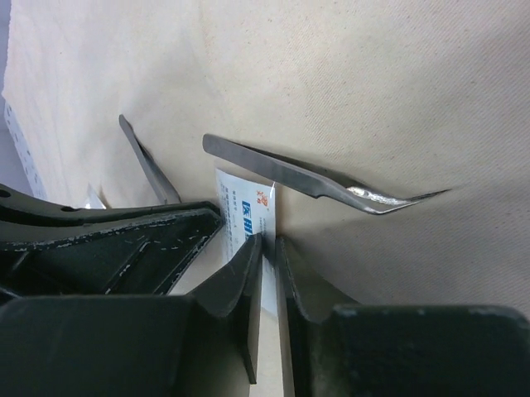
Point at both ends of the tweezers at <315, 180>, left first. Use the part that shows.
<201, 142> and <436, 221>
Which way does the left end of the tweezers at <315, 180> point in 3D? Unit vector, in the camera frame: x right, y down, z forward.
x=-0.71, y=-0.30, z=0.64
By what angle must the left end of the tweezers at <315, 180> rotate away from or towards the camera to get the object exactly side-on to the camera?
Turn it towards the camera by 38°.
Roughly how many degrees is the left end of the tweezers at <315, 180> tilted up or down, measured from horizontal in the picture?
Up by 19°.
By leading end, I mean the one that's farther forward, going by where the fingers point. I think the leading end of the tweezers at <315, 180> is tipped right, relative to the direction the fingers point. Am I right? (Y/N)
N
